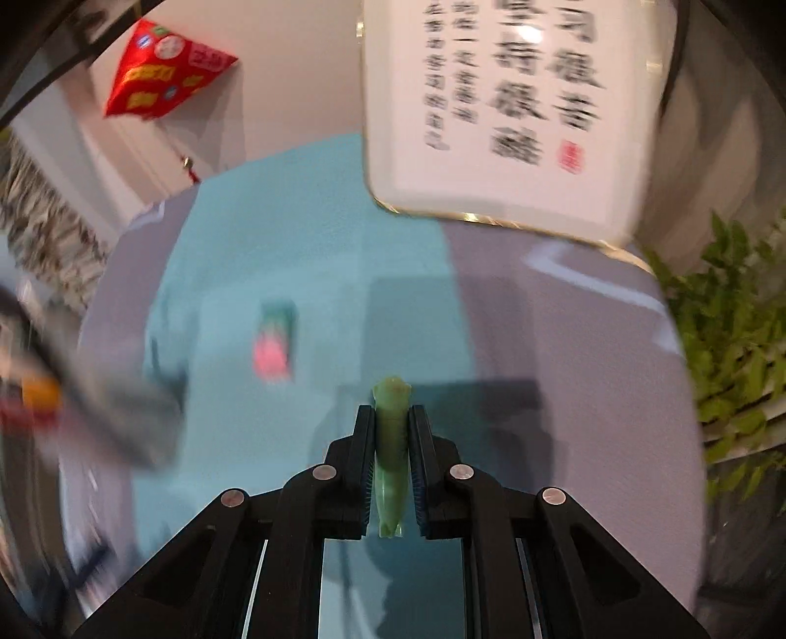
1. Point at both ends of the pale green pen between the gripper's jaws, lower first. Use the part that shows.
x=391, y=538 and x=392, y=376
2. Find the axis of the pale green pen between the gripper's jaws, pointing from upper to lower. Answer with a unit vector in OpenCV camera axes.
[0.00, 0.96, -0.29]
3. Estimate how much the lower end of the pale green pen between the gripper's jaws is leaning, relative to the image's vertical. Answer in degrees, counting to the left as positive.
0
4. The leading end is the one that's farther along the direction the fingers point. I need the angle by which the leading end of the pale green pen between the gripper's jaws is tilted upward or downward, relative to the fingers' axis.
62 degrees up
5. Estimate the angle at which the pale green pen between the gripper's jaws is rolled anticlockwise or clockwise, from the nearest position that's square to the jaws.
0 degrees
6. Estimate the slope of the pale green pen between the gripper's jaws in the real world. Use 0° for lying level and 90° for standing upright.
10 degrees
